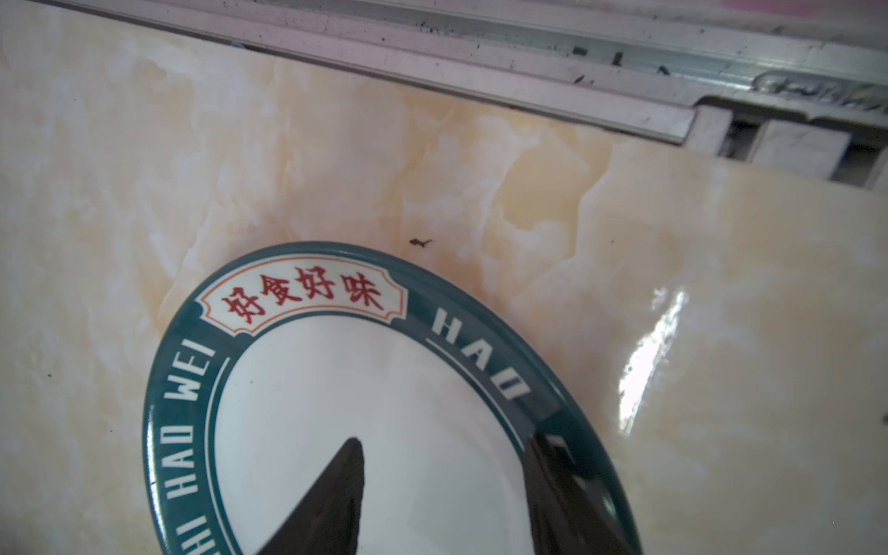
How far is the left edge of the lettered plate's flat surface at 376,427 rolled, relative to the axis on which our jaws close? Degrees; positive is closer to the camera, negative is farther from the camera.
-19
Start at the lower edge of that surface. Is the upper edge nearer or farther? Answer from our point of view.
Nearer
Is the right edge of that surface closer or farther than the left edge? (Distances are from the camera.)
Closer
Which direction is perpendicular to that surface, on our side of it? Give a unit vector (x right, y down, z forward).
x=-0.31, y=0.12, z=-0.94
